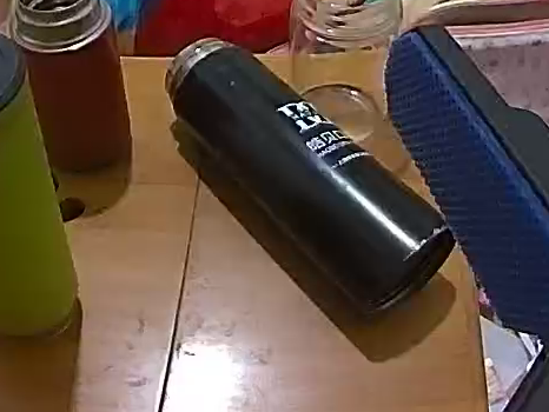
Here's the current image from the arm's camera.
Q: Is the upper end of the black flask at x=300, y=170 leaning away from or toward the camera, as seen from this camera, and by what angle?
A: 31° away.
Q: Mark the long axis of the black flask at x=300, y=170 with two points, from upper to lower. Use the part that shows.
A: x=182, y=49 and x=419, y=287
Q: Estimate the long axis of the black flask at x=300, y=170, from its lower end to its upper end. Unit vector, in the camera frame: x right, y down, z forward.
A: x=-0.59, y=-0.66, z=0.47
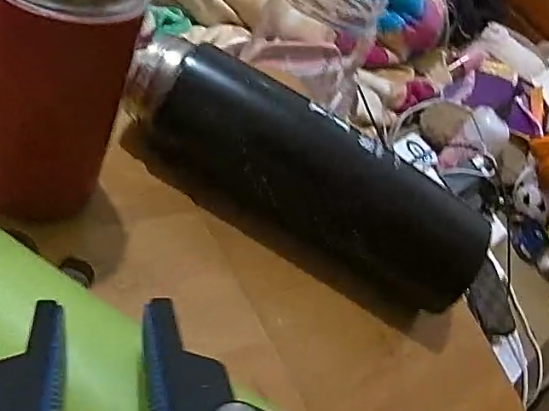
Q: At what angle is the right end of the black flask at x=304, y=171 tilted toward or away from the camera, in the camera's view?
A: 5° away.
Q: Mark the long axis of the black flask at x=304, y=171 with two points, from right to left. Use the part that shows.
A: x=471, y=285 and x=128, y=66
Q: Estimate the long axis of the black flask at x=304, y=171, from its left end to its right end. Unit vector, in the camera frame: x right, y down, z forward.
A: x=0.85, y=0.53, z=0.06
